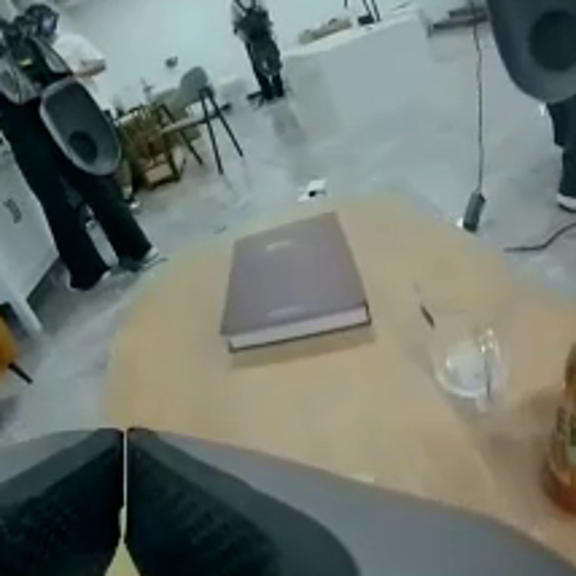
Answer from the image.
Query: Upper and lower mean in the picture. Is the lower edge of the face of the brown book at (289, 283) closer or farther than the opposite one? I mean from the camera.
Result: closer
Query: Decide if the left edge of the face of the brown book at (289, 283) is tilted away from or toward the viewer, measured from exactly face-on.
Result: away
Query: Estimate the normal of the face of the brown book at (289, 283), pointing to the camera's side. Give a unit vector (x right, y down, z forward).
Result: [-0.26, -0.79, -0.55]
